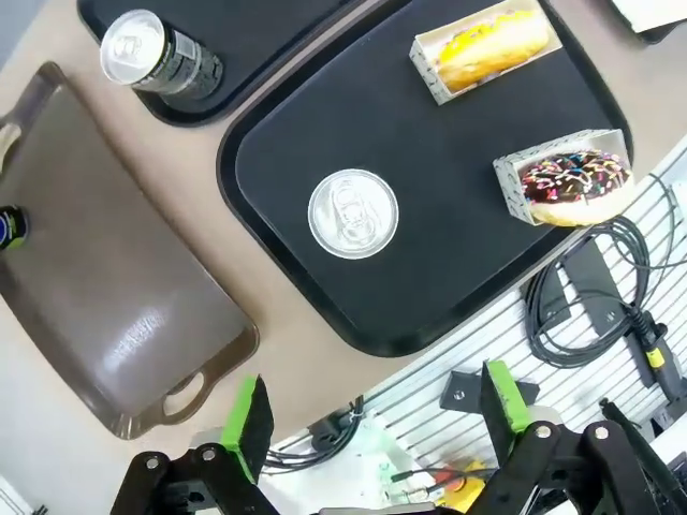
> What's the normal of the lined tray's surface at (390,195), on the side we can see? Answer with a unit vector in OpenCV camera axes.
(-0.07, 0.27, -0.96)
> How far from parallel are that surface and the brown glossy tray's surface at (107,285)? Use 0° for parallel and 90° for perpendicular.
0 degrees
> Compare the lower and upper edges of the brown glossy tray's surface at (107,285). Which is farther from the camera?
lower
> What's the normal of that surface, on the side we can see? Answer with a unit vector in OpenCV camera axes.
(-0.07, 0.27, -0.96)
